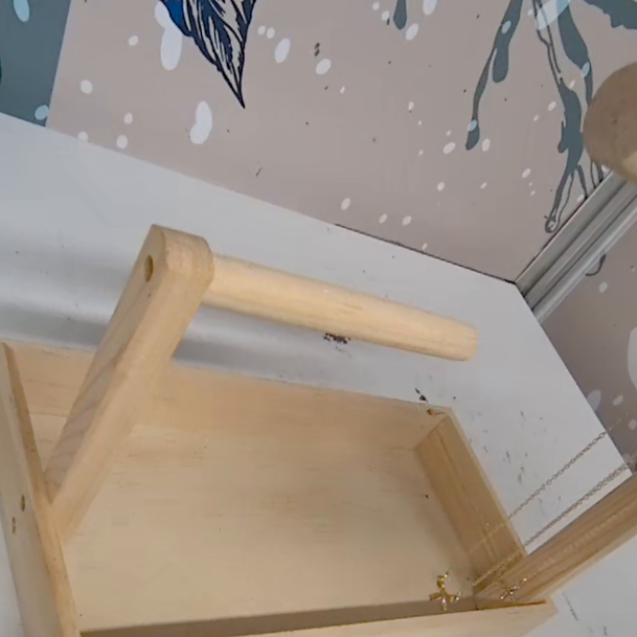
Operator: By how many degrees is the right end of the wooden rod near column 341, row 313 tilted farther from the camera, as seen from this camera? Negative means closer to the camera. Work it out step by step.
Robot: Ends: right column 476, row 349; left column 207, row 277
Axis, left to right (right, down, forward): (0.74, 0.17, 0.65)
Result: 44
